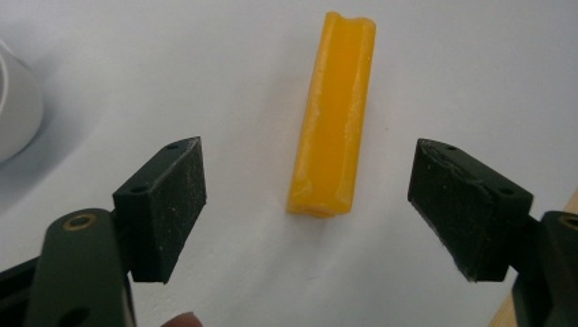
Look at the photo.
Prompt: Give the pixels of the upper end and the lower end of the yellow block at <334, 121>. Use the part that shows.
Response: <352, 14> and <318, 217>

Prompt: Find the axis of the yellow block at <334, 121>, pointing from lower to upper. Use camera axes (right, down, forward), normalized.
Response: x=0.19, y=-0.95, z=0.26

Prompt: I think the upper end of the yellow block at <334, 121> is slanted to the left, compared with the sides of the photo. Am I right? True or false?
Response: false

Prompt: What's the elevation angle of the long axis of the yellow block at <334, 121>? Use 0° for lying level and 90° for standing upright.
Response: 1°

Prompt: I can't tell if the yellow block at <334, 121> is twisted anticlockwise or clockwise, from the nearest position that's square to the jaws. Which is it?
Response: clockwise

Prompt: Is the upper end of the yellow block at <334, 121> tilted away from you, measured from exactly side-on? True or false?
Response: true

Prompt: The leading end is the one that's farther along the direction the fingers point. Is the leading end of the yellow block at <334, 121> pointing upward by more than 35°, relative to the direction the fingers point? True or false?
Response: true

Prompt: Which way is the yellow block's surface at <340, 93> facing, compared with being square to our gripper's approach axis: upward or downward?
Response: up

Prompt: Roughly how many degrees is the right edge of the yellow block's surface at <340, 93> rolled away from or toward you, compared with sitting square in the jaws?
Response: away by 2°

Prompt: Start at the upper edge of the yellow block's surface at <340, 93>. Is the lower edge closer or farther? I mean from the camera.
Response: closer

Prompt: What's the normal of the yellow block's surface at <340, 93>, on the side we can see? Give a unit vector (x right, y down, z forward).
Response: x=0.03, y=-0.27, z=-0.96

